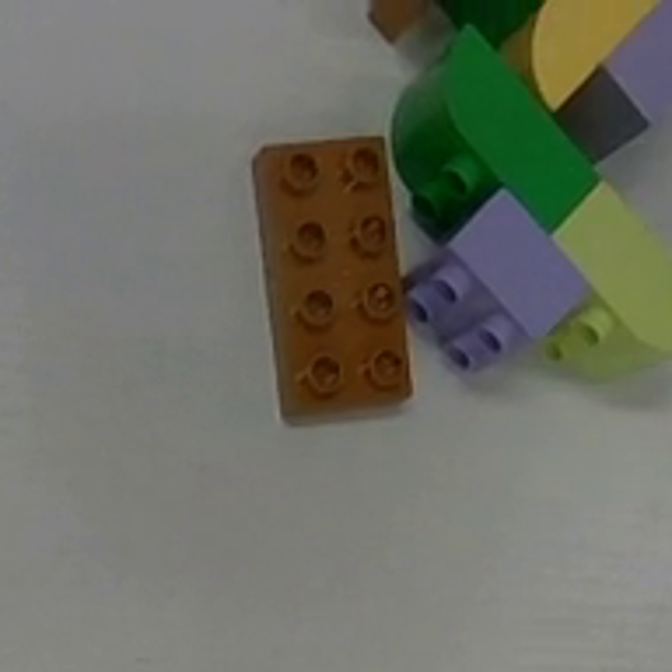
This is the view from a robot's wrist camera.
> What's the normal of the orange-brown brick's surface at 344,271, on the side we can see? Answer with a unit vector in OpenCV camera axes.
x=0.31, y=-0.23, z=-0.92
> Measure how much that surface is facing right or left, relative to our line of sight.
Right by 19°
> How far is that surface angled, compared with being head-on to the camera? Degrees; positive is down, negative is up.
-16
